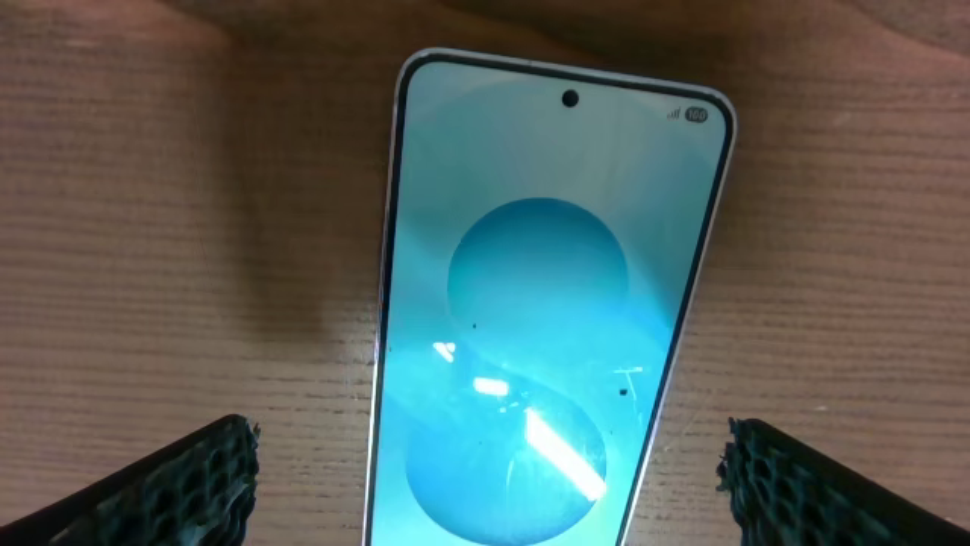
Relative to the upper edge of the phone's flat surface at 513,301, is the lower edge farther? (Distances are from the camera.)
Yep
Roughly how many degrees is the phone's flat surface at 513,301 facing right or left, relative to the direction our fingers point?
1 deg left
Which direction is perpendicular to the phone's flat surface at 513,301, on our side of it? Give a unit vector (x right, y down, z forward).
(-0.02, 0.29, -0.96)
